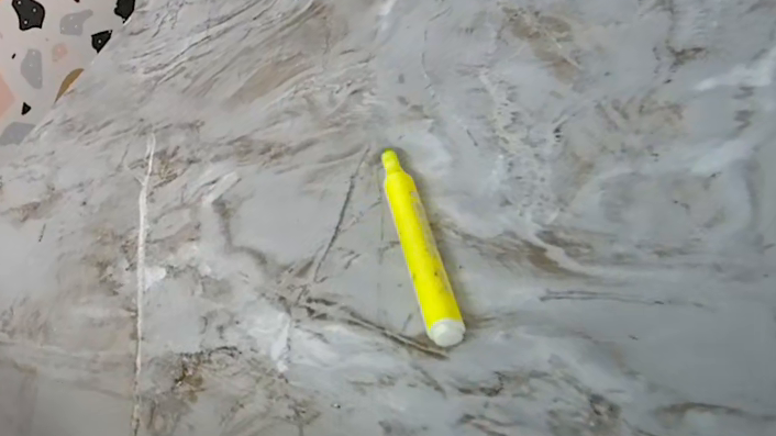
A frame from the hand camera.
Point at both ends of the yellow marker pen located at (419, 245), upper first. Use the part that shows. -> (387, 149) and (452, 345)
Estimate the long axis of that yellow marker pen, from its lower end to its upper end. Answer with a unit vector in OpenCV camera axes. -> (-0.21, -0.73, 0.66)
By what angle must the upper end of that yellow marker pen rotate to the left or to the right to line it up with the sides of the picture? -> Turn it right by 18°
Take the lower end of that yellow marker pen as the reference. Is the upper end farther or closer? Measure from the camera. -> Farther
